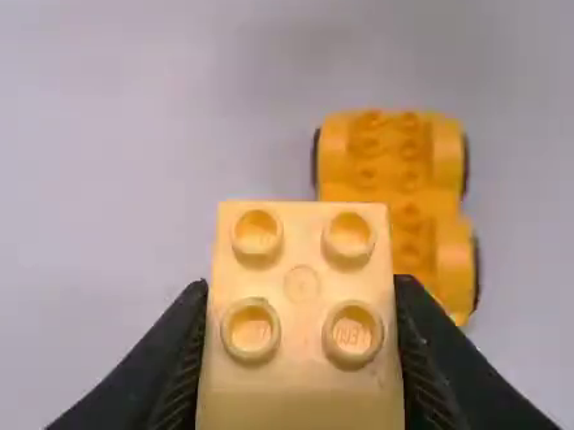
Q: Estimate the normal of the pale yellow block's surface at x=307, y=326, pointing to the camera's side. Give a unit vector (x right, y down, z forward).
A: [-0.01, -0.38, -0.93]
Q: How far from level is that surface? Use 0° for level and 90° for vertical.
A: 13°
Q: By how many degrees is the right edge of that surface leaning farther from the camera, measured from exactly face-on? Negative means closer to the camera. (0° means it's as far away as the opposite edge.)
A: 2
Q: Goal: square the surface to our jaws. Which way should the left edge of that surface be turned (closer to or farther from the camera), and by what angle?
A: turn it 1° farther from the camera
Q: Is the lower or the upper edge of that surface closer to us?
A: lower
